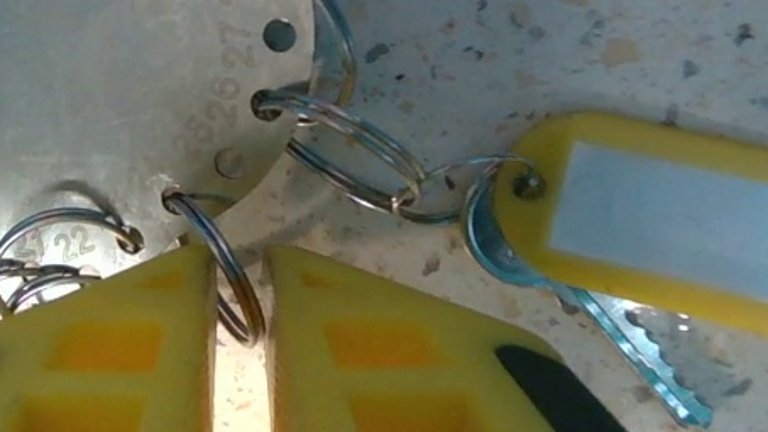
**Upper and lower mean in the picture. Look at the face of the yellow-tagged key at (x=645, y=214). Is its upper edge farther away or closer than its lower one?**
Closer

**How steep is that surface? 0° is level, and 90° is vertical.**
6°

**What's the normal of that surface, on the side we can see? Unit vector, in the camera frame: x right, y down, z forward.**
(0.05, 0.35, -0.93)

